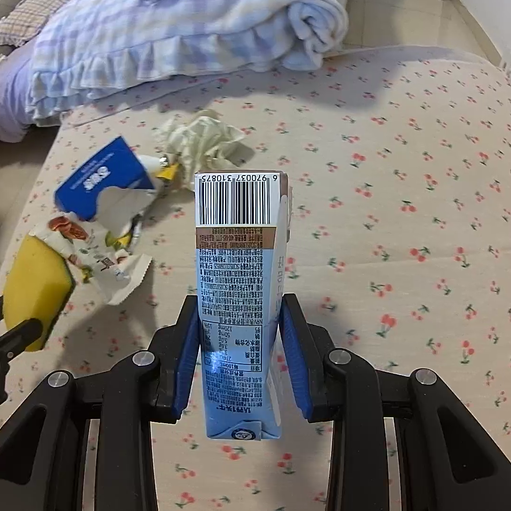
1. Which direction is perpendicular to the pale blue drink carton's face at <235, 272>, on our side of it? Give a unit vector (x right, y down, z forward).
(-0.04, 0.14, -0.99)
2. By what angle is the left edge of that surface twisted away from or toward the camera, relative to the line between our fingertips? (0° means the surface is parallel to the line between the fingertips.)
5 degrees away from the camera
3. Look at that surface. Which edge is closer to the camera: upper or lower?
The upper edge
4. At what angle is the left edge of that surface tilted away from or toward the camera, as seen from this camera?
6 degrees away from the camera
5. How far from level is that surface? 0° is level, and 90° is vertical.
31 degrees
